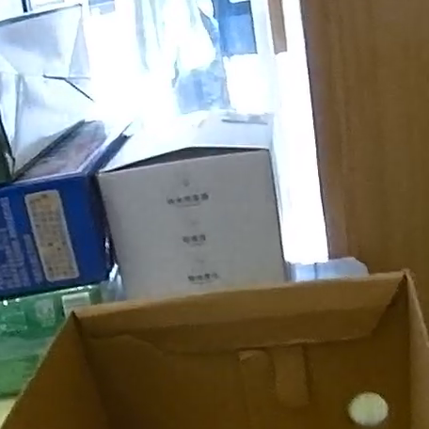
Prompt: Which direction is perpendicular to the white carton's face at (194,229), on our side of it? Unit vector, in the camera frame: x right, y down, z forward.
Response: (-0.06, 0.33, -0.94)

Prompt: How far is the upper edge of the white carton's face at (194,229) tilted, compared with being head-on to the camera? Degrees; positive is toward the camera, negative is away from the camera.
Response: 20

